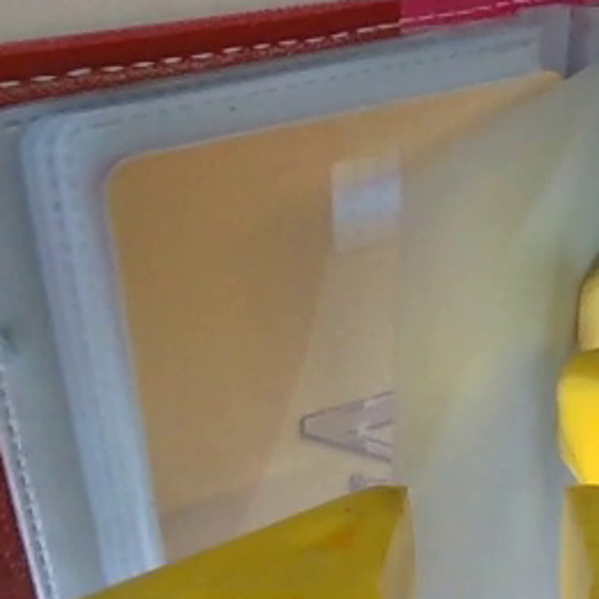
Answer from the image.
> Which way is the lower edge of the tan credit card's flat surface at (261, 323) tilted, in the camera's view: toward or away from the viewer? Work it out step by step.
Normal (right, down, forward): [0.49, 0.38, -0.78]
Result: away from the viewer
